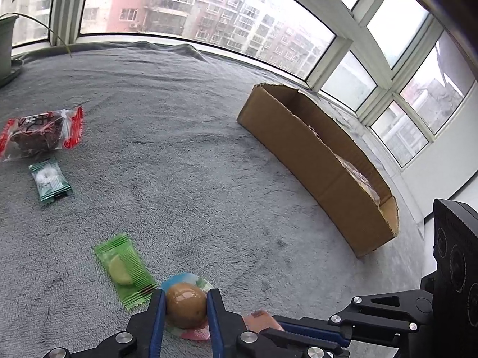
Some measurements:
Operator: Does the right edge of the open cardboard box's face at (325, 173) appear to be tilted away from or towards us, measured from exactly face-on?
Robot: towards
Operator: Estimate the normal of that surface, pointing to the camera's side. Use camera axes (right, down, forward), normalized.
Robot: (-0.61, 0.36, -0.70)
